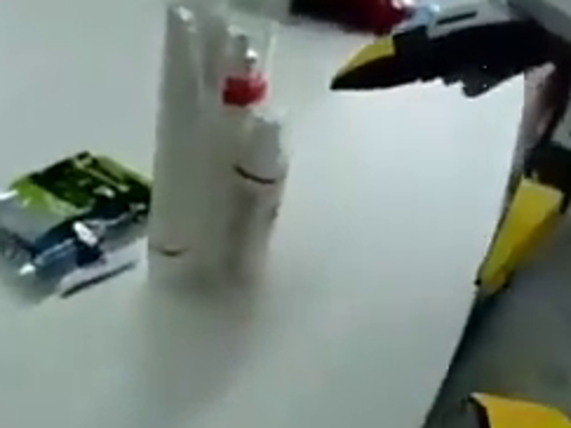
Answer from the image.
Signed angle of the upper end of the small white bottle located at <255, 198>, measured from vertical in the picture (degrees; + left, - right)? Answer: -10
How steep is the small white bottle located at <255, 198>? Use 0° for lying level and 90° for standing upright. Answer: 86 degrees
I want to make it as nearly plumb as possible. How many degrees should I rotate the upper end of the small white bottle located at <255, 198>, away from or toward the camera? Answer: turn it toward the camera by 3 degrees
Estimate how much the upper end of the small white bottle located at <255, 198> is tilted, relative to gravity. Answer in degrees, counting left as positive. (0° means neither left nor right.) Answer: 2
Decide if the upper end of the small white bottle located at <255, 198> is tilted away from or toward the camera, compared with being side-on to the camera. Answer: toward the camera
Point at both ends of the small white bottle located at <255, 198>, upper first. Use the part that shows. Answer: <268, 114> and <240, 282>
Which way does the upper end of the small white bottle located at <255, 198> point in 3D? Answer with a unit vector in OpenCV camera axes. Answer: [0.18, -0.84, -0.52]
